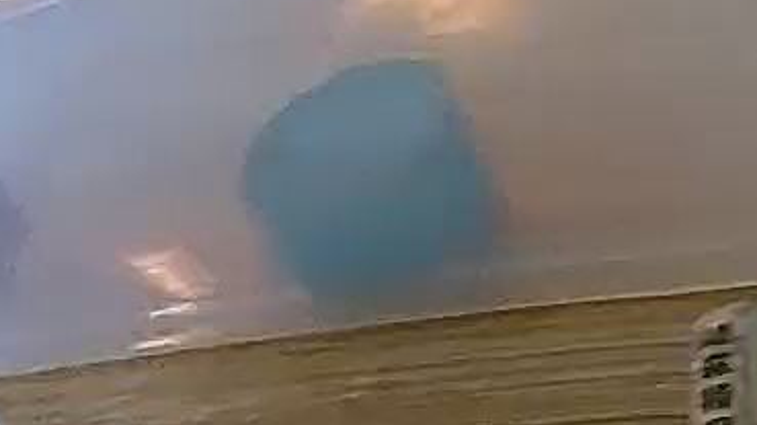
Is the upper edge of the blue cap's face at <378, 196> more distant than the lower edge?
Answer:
no
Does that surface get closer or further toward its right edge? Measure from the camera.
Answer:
closer
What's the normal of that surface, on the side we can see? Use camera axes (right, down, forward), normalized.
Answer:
(-0.21, 0.72, -0.66)
